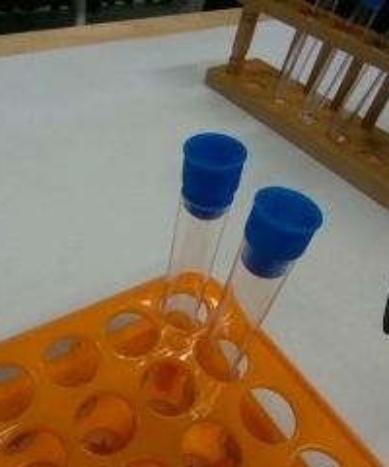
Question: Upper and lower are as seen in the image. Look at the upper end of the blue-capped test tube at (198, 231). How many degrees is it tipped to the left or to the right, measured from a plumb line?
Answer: left by 3 degrees

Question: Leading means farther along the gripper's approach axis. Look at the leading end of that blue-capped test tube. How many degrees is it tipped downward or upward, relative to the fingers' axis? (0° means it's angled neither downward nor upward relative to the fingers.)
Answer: down by 61 degrees

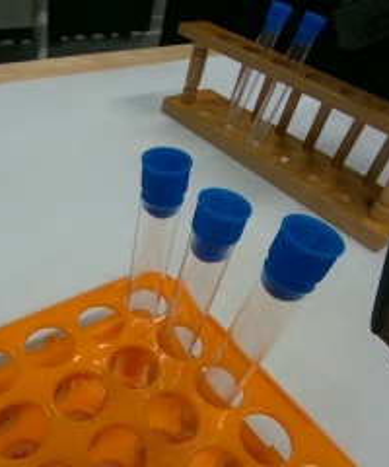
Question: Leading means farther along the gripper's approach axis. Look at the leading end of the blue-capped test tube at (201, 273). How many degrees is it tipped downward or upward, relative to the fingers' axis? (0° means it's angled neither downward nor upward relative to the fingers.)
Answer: down by 66 degrees

